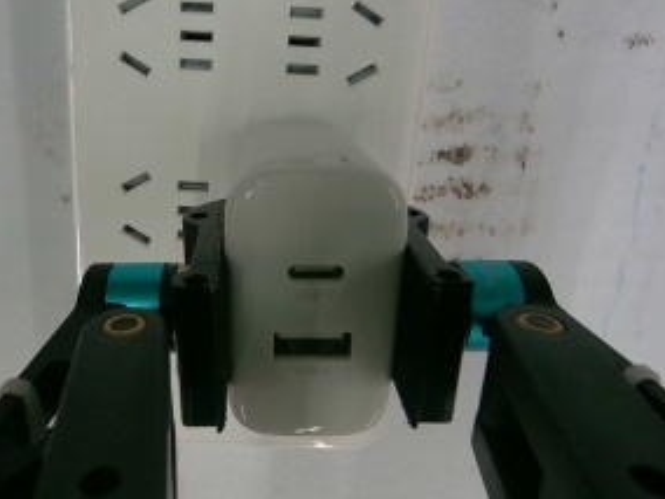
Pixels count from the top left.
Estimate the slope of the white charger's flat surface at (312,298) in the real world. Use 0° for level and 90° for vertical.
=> 3°
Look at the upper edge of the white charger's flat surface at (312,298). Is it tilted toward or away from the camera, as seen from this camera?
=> Toward the camera
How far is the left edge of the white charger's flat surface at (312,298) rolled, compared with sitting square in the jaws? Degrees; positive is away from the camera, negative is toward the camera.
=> 0
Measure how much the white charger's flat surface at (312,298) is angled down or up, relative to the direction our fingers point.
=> Up by 6°
